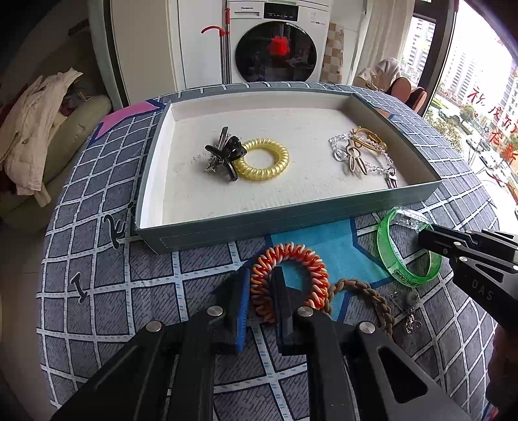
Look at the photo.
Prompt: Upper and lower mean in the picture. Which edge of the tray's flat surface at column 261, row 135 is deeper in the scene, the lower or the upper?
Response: Upper.

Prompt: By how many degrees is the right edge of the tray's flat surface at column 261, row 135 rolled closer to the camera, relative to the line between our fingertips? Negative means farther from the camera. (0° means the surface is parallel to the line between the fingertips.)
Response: -1

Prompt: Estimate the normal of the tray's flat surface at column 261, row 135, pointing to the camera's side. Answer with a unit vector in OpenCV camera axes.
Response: (0.02, -0.59, -0.81)

